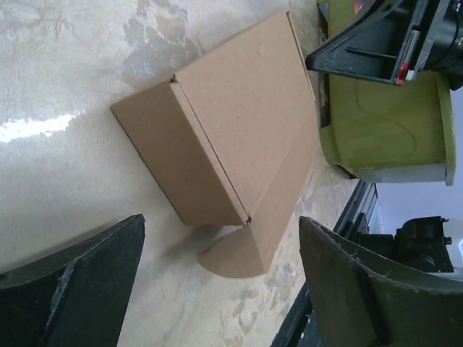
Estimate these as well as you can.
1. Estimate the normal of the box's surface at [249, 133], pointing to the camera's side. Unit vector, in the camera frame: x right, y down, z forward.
[0.81, -0.09, -0.59]
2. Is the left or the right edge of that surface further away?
right
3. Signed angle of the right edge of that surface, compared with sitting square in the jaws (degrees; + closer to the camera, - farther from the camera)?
-54
